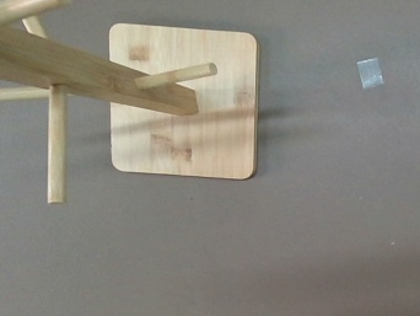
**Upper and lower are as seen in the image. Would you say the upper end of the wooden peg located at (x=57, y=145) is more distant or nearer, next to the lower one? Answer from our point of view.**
more distant

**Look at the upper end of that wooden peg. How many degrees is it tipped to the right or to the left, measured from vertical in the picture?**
1 deg to the right

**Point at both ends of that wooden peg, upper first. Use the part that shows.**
(x=58, y=84) and (x=56, y=203)

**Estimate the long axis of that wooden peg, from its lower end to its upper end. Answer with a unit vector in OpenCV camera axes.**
x=-0.01, y=-0.94, z=0.33

